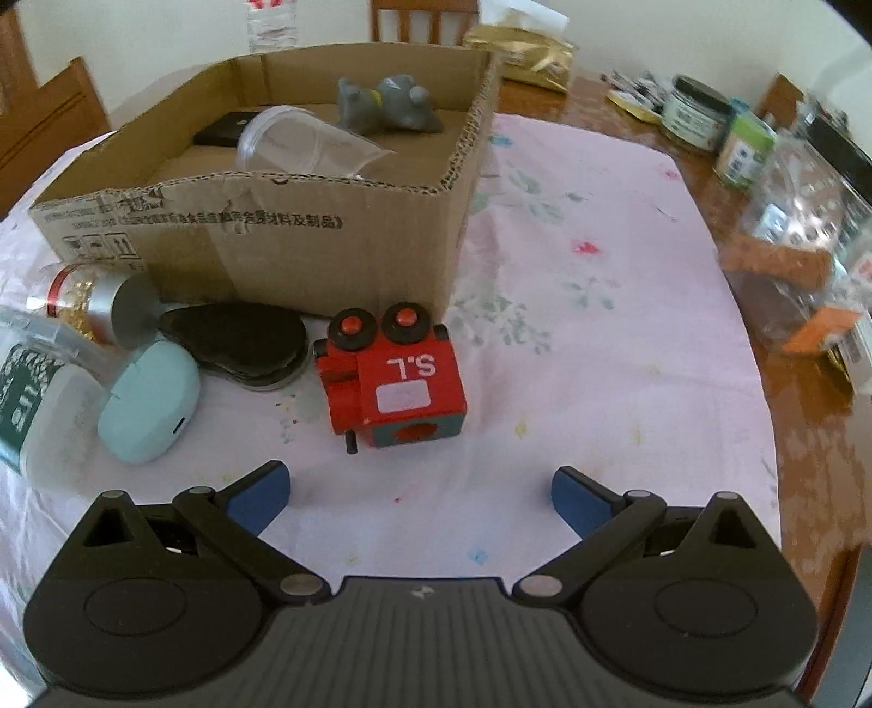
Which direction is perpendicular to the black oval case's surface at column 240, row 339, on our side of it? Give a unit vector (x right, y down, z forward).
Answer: x=0.06, y=-0.52, z=-0.85
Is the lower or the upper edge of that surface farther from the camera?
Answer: Upper
